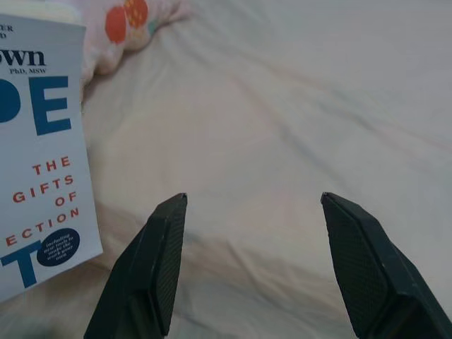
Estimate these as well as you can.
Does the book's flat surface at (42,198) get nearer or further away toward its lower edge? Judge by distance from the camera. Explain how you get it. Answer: Normal (right, down, forward): (0.80, 0.33, -0.50)
Result: Further away
